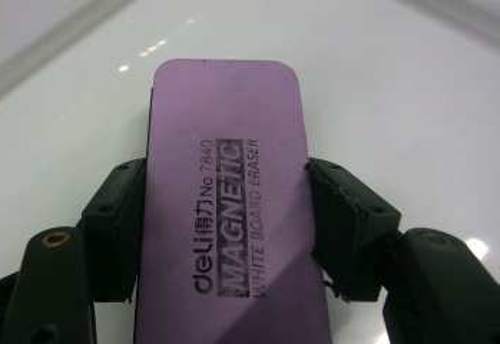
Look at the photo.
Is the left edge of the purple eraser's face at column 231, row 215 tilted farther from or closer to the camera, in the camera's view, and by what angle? 8° closer to the camera.
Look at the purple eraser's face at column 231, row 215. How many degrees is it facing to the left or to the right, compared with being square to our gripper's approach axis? 2° to the right.
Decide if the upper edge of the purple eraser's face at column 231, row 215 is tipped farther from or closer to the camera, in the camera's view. Farther from the camera.
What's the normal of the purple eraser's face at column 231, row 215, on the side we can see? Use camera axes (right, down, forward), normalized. x=0.18, y=-0.36, z=-0.92
